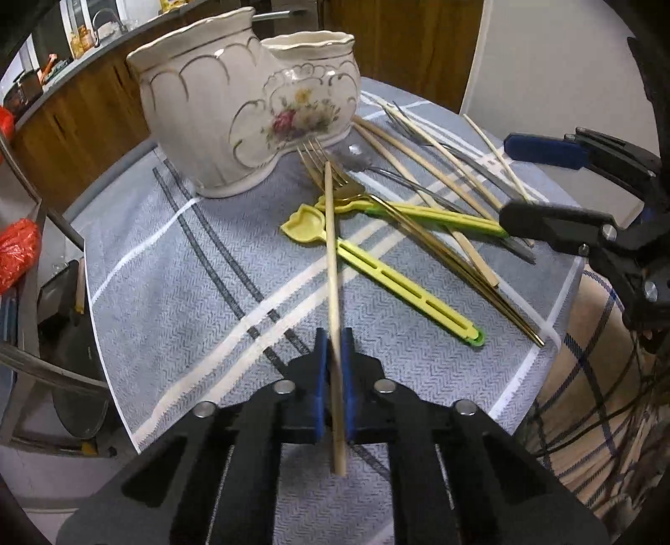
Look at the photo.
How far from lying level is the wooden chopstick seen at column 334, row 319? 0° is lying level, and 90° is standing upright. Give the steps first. Ends: upper column 328, row 161; lower column 340, row 476
Axis, lower to upper (right, down, forward): x=-0.04, y=-0.89, z=0.45
Up: x=-0.01, y=-0.48, z=-0.88
Result: 1 deg.
